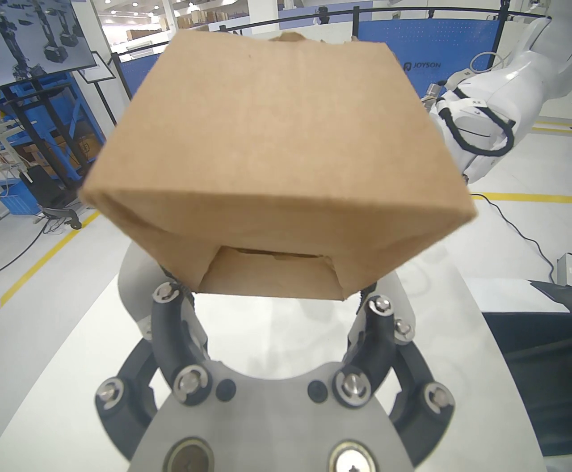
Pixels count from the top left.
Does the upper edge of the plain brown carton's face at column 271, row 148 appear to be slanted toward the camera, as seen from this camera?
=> no
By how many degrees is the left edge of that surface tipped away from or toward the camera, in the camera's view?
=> toward by 3 degrees
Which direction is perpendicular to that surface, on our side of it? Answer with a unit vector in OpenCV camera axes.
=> [0.10, -0.47, -0.88]
